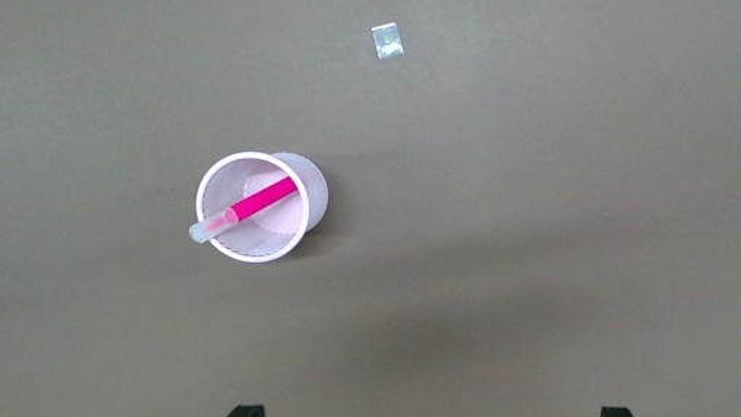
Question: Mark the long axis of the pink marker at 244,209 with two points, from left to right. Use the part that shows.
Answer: 191,237 and 294,182

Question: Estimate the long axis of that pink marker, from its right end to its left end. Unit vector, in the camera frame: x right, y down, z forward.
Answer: [-0.70, 0.46, -0.55]

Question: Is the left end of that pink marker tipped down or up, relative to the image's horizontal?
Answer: Down

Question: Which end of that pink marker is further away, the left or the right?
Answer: The right end

